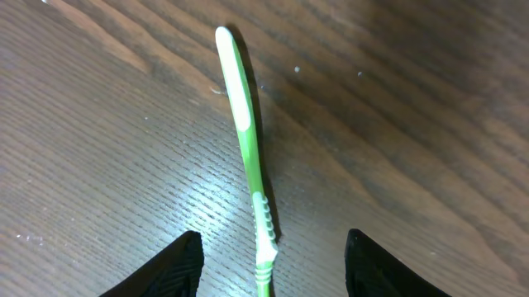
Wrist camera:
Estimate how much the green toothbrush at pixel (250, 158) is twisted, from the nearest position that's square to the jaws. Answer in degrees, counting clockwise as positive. -11
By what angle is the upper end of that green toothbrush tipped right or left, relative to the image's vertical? left by 10 deg
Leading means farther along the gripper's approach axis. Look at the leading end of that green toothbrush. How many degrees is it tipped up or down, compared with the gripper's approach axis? up by 72 deg
